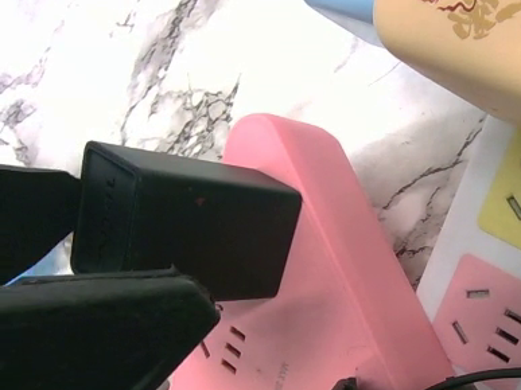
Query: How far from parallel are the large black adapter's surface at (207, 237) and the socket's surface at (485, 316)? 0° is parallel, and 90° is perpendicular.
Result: 85 degrees.
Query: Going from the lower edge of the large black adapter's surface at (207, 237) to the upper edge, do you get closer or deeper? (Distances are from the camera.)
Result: Closer.
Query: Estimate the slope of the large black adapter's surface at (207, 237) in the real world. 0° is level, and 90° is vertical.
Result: 83 degrees.
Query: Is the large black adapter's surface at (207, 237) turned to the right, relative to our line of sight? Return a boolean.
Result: True
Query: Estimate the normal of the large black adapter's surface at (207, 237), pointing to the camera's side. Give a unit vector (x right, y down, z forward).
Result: x=0.57, y=0.23, z=-0.79
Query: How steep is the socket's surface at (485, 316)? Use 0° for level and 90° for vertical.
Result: 1 degree.
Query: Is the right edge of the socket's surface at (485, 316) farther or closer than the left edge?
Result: Closer.
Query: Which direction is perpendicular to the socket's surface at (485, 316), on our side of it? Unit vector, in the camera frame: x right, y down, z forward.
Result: x=-0.74, y=-0.07, z=-0.67
